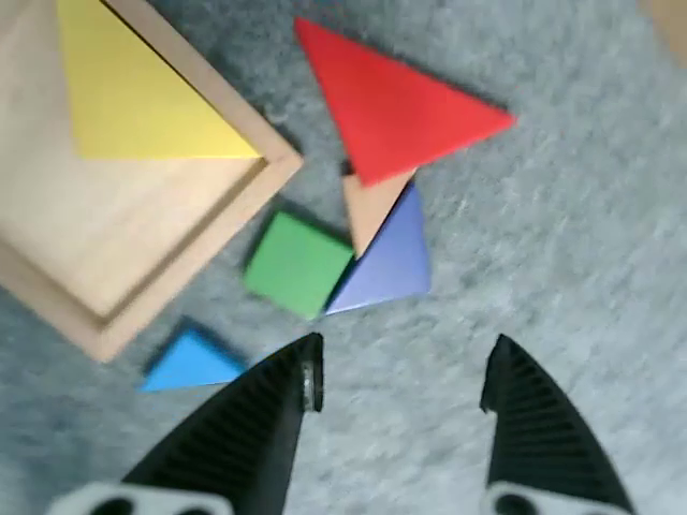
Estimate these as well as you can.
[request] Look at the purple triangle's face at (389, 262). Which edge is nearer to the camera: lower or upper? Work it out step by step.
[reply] Normal (right, down, forward): x=0.10, y=0.27, z=-0.96
Result: the upper edge
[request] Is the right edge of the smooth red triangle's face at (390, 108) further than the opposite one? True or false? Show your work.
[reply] Normal (right, down, forward): x=0.12, y=0.03, z=-0.99
Result: true
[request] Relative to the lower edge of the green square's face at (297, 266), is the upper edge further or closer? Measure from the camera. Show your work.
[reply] Normal (right, down, forward): x=0.05, y=0.23, z=-0.97
Result: closer
